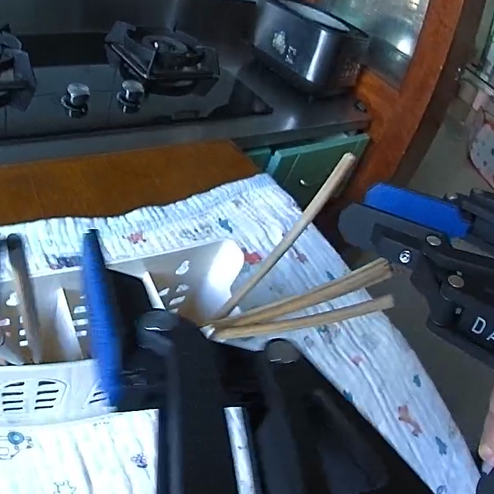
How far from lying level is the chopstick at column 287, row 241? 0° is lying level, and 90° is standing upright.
73°
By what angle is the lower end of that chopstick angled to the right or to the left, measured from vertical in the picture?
40° left
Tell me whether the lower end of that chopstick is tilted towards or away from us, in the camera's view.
Away
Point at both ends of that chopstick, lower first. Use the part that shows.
column 212, row 321 and column 352, row 154
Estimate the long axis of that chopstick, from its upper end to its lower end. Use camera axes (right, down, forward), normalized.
[-0.59, 0.69, 0.43]
